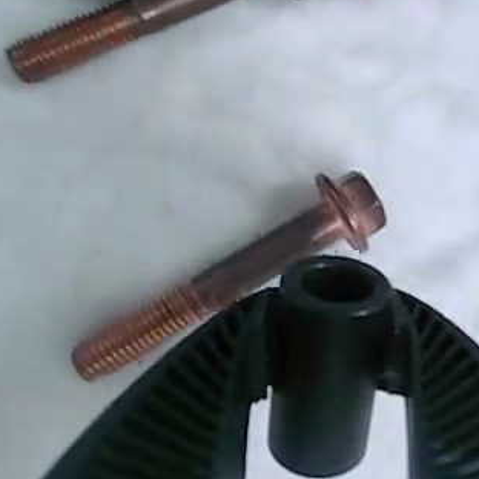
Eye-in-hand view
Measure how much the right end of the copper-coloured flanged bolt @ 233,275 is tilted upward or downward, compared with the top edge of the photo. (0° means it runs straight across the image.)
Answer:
31 degrees upward
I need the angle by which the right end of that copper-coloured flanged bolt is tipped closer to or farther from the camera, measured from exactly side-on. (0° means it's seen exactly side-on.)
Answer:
4 degrees closer to the camera
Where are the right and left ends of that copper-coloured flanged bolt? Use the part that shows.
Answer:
374,192 and 76,369
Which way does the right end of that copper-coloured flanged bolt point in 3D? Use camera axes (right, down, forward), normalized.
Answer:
(0.86, -0.51, -0.03)
